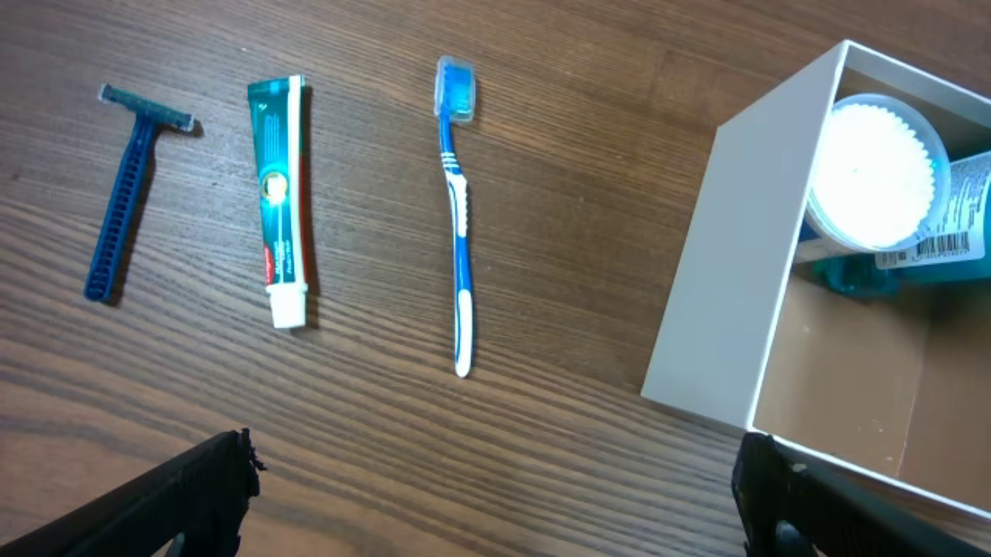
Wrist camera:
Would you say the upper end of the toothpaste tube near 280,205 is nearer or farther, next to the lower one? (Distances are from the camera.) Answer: Farther.
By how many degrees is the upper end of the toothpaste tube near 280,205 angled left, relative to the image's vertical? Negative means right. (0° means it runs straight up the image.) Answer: 3
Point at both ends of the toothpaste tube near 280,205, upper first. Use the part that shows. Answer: 274,73 and 287,327
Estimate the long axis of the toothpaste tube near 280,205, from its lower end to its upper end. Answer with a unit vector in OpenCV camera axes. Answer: [-0.12, -0.98, 0.17]
